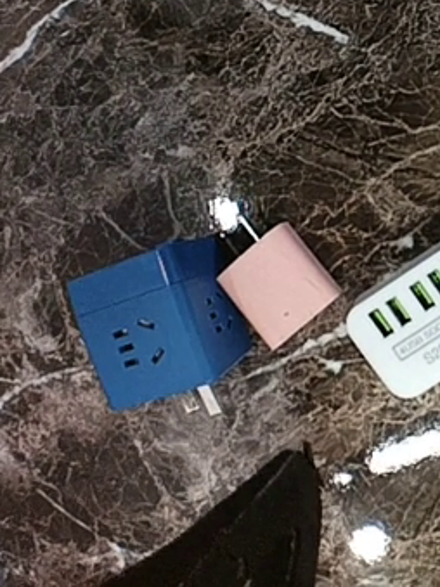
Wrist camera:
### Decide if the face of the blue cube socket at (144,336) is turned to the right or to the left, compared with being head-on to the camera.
Left

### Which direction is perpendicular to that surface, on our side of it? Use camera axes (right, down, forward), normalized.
x=-0.35, y=0.17, z=-0.92

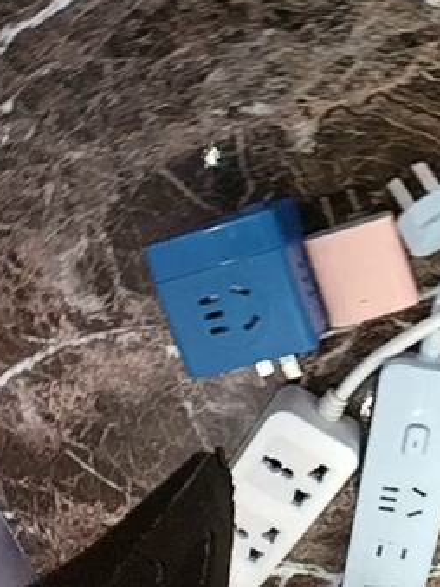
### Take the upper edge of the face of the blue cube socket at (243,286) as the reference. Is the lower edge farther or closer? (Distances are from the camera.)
Farther

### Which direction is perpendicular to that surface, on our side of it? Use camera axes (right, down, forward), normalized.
x=-0.30, y=0.24, z=-0.92

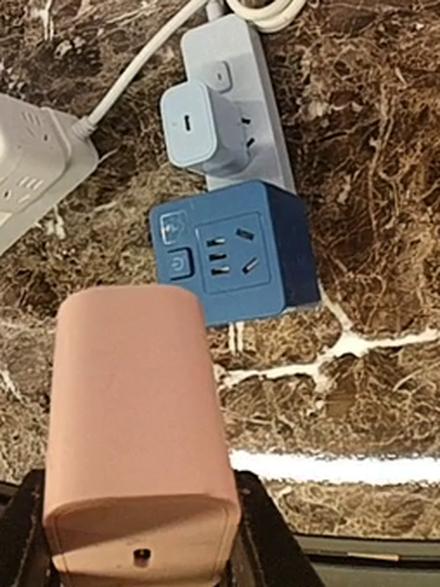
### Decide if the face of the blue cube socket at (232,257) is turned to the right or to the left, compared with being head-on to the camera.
Left

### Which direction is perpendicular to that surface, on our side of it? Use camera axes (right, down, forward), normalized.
x=-0.41, y=0.01, z=-0.91

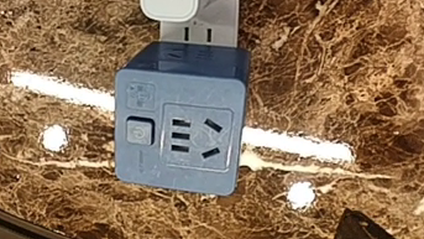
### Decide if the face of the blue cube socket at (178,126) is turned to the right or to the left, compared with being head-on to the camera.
Left

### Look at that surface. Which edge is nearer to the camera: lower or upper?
Upper

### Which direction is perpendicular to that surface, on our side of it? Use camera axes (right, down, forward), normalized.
x=-0.10, y=0.36, z=-0.93

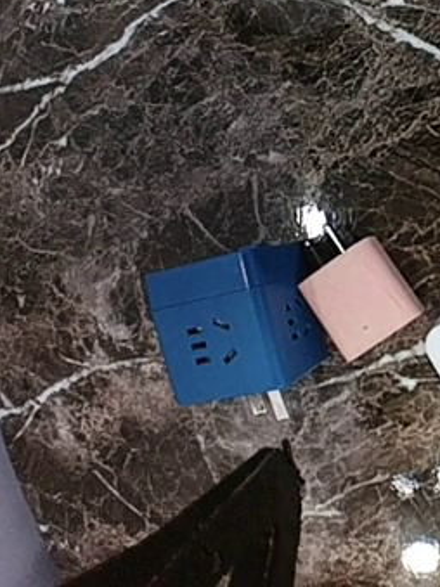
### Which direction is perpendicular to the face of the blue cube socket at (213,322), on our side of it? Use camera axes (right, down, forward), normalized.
x=-0.49, y=0.12, z=-0.86

